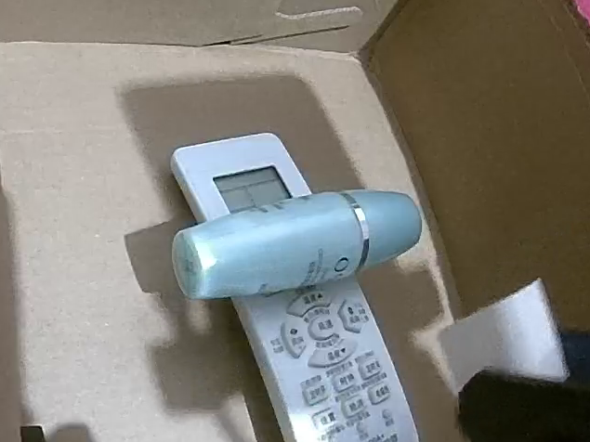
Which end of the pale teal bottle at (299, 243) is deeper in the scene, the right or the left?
Right.
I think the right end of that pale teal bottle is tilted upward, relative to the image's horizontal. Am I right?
Yes.
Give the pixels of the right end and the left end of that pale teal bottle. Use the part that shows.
(420, 214) and (175, 272)
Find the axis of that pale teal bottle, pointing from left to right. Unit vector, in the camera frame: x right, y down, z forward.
(0.83, -0.18, 0.52)
